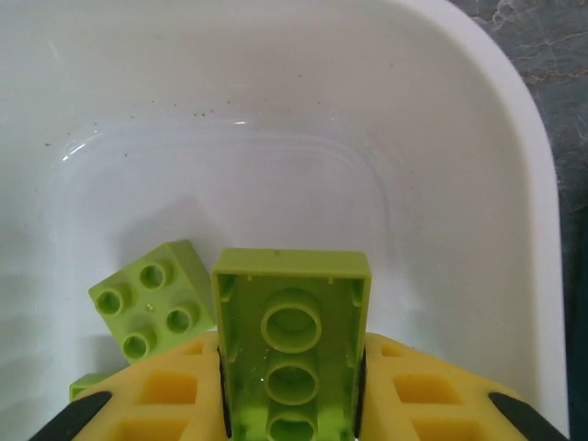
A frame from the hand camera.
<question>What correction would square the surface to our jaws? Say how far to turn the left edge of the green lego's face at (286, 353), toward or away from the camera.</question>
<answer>Turn it 2 degrees toward the camera</answer>
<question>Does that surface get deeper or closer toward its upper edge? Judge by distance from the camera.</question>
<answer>Closer</answer>
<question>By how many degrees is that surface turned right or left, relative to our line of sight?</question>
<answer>5 degrees left</answer>
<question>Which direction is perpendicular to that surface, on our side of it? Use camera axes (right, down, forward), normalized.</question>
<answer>x=-0.05, y=0.31, z=-0.95</answer>
